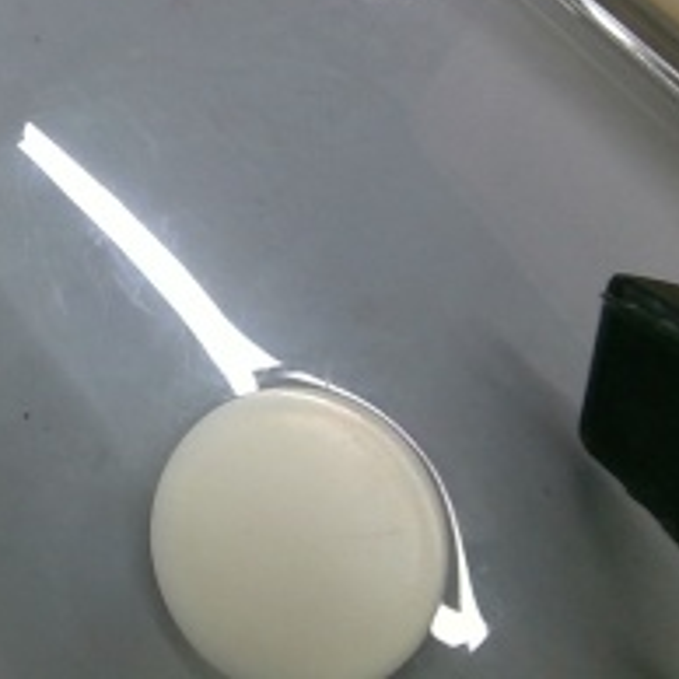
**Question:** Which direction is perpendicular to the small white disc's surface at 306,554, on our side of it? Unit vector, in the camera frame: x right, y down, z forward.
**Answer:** (0.15, -0.33, -0.93)

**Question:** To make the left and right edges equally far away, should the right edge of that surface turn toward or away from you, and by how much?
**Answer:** Turn it 7° toward me

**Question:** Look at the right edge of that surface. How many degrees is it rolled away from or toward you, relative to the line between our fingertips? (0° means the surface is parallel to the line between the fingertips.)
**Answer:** 4° toward me

